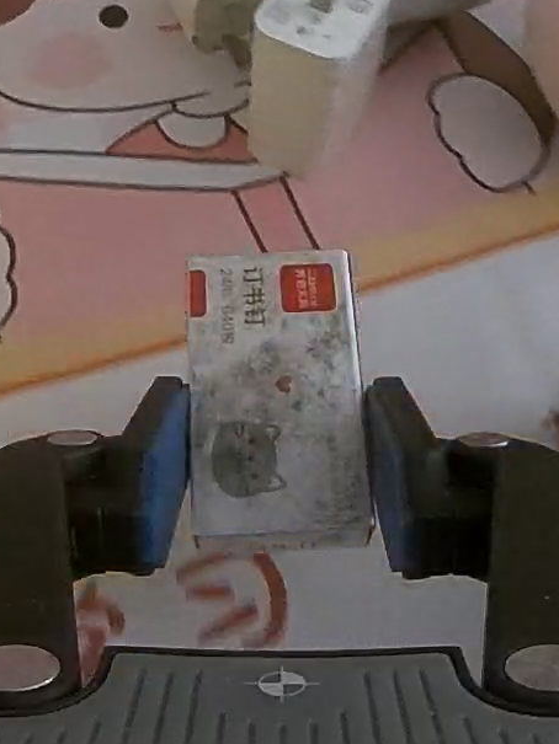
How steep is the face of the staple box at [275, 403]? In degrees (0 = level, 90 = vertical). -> 4 deg.
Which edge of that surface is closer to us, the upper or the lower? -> Lower.
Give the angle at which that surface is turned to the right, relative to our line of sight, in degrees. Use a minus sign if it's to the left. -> 1
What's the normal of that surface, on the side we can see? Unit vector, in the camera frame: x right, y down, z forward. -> [0.01, -0.38, -0.92]
